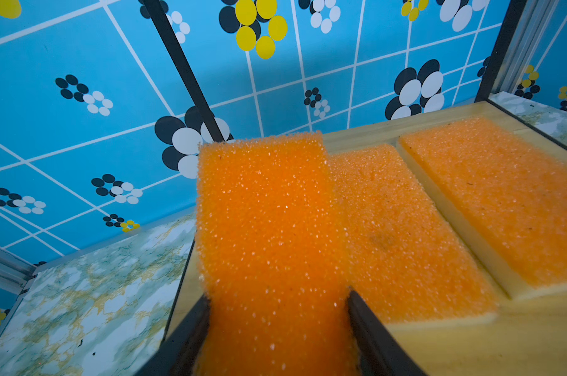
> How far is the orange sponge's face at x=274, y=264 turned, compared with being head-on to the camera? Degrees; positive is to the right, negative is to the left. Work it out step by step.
Normal (right, down, forward): x=0.04, y=-0.45, z=-0.89
Result: 0
